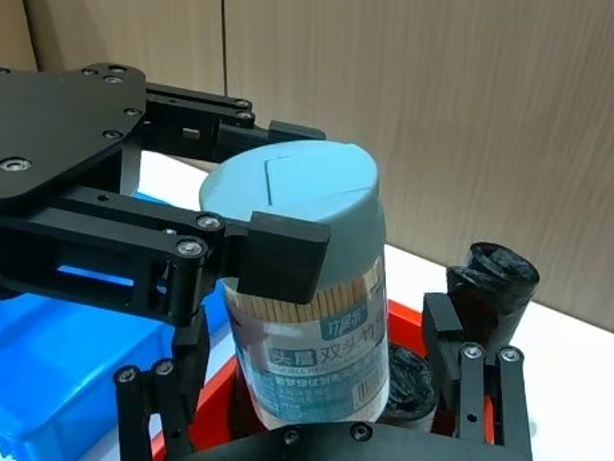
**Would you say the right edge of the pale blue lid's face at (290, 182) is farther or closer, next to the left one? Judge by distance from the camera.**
closer

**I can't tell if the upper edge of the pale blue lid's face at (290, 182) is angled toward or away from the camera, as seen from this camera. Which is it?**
away

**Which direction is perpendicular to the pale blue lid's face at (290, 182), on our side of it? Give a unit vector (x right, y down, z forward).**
x=-0.11, y=-0.81, z=-0.58

